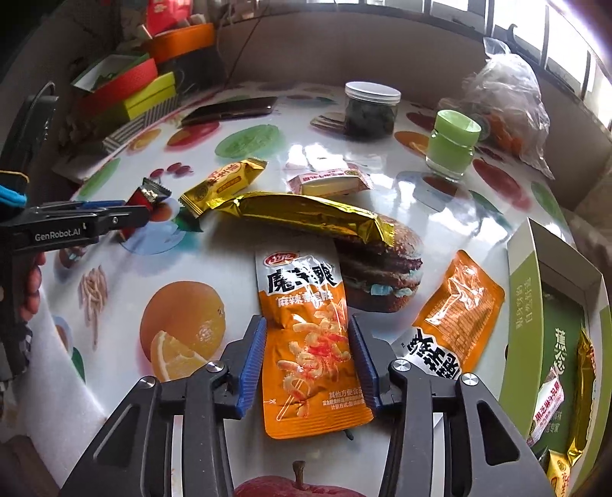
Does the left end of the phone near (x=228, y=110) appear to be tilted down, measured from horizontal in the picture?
yes
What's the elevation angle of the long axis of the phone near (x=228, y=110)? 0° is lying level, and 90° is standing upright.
1 deg
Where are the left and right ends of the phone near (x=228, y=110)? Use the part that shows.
(x=180, y=120) and (x=277, y=104)
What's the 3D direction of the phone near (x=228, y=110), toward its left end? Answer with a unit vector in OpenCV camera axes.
x=-1.00, y=0.01, z=0.04
